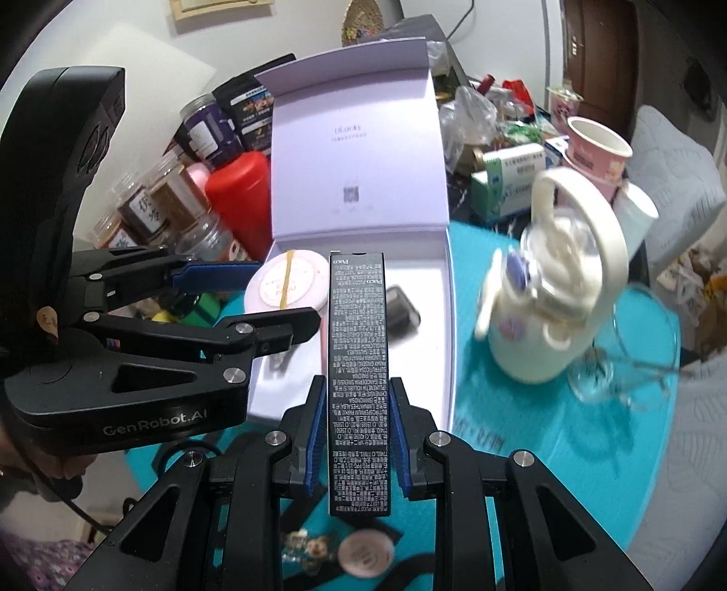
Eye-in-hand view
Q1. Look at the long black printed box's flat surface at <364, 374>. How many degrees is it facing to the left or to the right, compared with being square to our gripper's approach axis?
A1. 4 degrees left

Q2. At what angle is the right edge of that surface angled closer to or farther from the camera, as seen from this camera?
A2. 2 degrees closer

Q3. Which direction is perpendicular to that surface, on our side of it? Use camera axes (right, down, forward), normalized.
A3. (-0.04, -0.38, -0.93)

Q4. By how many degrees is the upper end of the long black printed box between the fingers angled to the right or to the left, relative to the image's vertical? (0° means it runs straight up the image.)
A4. 0 degrees

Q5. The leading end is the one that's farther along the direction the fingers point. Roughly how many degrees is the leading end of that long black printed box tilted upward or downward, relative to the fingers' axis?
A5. 56 degrees up

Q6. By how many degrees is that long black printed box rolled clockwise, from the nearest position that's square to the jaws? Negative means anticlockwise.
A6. 0

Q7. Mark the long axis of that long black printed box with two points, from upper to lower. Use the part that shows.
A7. <357, 252> and <358, 517>

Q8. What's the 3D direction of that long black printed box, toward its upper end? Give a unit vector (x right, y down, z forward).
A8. (-0.01, -0.92, 0.38)

